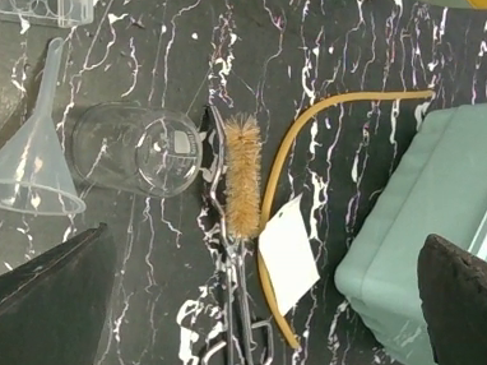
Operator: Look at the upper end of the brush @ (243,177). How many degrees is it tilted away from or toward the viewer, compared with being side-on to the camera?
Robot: 18 deg toward the viewer.
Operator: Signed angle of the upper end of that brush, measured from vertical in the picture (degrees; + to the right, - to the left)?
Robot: -1
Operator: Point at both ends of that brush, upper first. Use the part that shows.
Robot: (243,115) and (244,239)
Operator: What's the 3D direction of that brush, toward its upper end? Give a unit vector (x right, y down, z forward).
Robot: x=-0.01, y=-0.95, z=-0.32
